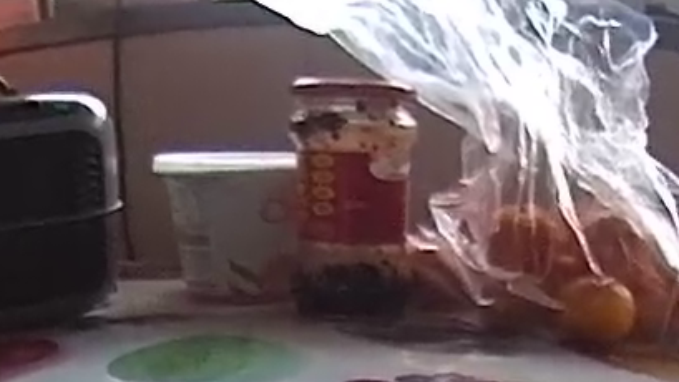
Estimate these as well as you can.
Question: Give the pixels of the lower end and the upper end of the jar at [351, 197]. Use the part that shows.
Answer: [347, 316] and [354, 79]

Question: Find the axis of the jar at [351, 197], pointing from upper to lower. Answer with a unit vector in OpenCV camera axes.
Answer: [-0.03, 1.00, 0.07]

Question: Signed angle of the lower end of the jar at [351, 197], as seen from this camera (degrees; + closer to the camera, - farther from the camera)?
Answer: -4

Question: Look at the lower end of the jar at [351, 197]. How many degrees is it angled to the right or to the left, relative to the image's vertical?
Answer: 2° left

